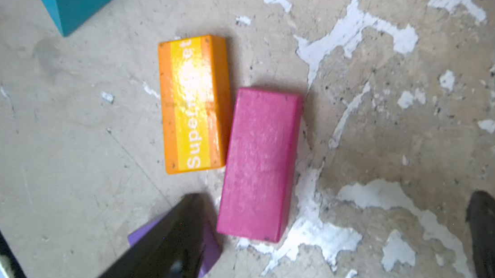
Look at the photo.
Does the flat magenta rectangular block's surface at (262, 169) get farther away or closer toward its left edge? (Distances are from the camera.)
Farther away
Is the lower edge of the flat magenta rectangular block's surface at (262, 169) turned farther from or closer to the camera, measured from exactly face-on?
Farther
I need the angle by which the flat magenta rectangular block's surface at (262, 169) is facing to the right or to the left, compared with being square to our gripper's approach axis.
4° left
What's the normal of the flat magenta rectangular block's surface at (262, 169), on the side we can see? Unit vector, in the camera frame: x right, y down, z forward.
x=-0.31, y=0.18, z=-0.93
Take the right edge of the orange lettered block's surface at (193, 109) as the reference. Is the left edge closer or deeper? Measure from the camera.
Deeper
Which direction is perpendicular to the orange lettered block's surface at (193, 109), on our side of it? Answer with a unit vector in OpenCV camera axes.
x=-0.36, y=0.19, z=-0.91
